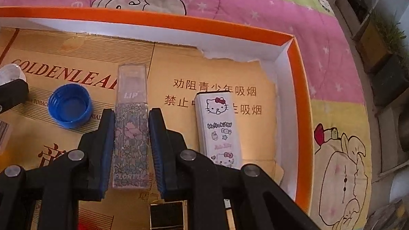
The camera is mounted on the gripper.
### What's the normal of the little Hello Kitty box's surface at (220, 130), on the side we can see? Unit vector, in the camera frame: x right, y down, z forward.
(0.23, -0.36, -0.90)

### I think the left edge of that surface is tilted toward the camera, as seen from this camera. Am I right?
Yes

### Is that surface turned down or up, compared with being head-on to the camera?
Up

